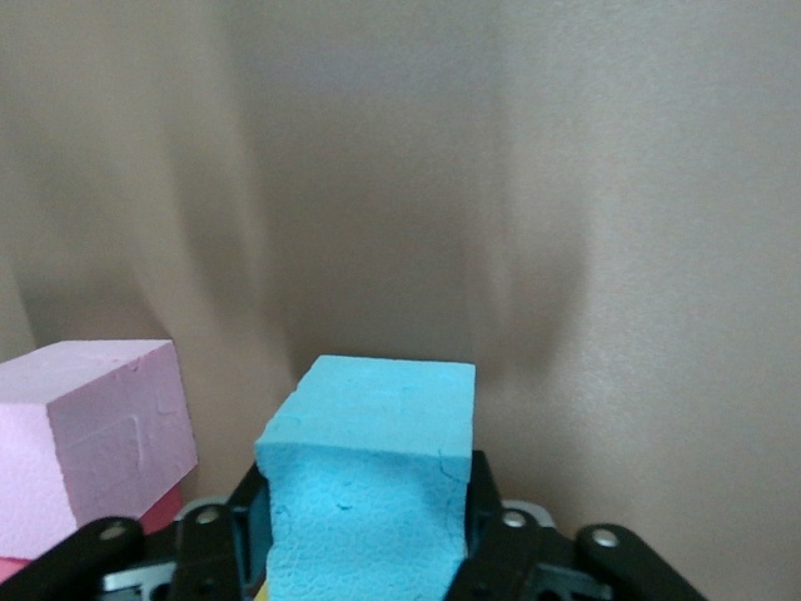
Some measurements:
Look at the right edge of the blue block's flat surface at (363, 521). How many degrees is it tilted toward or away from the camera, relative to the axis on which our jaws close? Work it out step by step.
Normal (right, down, forward): [-0.09, 0.24, -0.97]
Line between the fingertips: [1.00, -0.02, -0.01]
Result: Toward by 5°.
